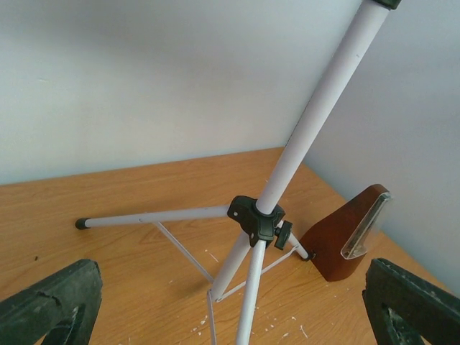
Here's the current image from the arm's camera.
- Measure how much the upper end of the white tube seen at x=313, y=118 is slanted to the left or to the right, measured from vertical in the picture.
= Right by 29°.
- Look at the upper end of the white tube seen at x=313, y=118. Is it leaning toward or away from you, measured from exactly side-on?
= Toward.
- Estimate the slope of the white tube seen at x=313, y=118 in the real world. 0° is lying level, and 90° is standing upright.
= 90°.
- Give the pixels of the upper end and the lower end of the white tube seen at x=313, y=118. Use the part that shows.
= x=377, y=2 and x=261, y=212
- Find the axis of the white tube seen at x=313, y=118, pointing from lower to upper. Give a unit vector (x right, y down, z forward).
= [0.32, -0.77, -0.56]
